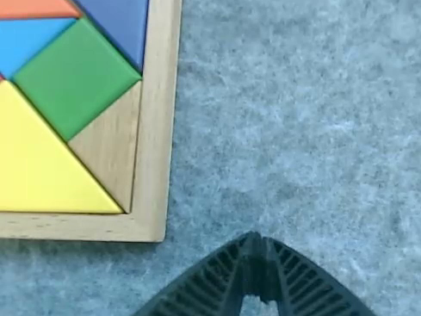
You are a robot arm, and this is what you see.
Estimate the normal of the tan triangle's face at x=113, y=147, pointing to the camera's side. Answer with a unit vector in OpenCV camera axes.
x=-0.20, y=-0.18, z=-0.96
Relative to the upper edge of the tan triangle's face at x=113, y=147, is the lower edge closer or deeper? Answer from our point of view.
Closer.
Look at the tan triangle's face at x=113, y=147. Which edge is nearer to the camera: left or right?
Right.
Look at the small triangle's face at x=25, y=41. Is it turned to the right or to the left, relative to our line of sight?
Left.
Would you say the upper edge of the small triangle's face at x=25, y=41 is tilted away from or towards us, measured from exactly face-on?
Away.
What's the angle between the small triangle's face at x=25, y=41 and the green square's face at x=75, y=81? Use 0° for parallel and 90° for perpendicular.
2 degrees.
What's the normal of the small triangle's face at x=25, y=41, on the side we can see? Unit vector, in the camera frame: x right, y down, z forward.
x=-0.24, y=-0.21, z=-0.95
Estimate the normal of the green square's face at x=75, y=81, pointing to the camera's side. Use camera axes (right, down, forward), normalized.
x=-0.21, y=-0.18, z=-0.96
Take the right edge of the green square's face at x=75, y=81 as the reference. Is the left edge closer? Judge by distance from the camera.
Nope.
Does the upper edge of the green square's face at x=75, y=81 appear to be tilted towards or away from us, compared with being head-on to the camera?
Away.
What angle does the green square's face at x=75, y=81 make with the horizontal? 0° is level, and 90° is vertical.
1 degree.
